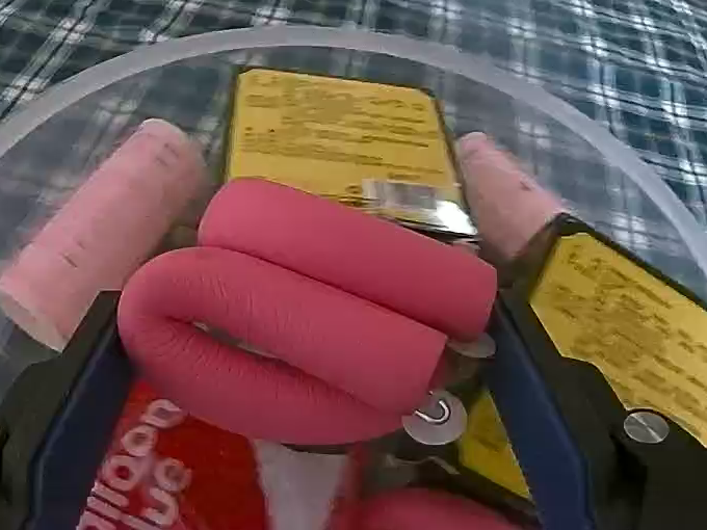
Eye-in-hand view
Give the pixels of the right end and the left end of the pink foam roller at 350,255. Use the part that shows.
492,310 and 210,195

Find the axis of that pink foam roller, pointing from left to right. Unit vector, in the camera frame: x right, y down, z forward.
x=0.91, y=0.38, z=-0.15

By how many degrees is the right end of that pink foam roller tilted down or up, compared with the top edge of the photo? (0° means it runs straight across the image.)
down by 22°

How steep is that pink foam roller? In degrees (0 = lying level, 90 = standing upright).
4°

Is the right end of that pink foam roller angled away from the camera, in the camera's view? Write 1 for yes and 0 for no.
0

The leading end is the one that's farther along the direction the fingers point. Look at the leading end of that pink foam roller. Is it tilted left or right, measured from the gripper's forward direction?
left

